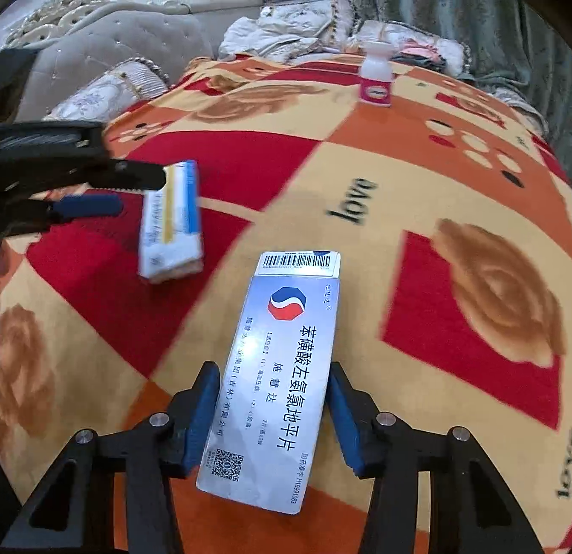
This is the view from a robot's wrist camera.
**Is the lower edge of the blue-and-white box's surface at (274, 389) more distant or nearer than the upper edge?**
nearer

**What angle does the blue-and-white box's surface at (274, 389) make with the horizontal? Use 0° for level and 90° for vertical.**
4 deg

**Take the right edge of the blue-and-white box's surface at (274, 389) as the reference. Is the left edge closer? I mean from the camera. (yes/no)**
no

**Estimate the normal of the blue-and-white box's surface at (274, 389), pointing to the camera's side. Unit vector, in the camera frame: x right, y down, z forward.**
[-0.14, -0.58, -0.81]

